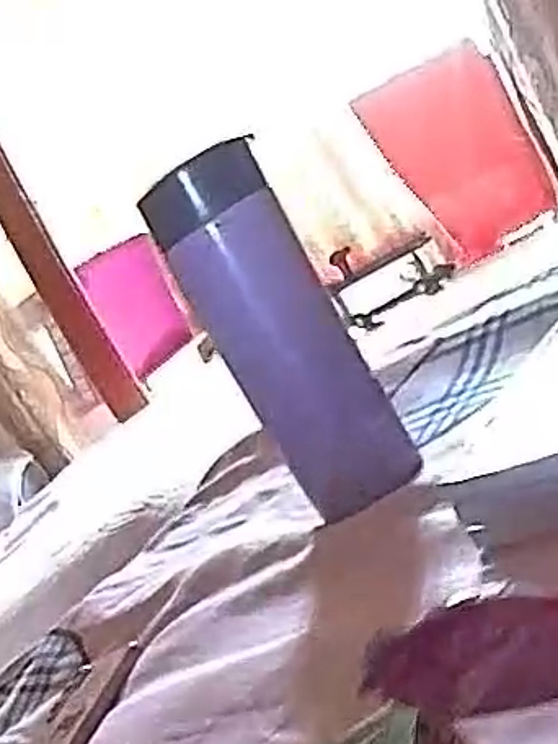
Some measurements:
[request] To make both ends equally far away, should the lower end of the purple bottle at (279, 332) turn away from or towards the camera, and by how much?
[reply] Turn it towards the camera by 5°.
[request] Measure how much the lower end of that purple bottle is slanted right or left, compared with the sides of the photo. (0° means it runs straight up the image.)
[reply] Right by 31°.
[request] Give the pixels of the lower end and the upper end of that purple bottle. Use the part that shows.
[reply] (385, 498) and (183, 164)
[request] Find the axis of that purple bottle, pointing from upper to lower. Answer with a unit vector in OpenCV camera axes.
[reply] [0.55, 0.82, 0.11]
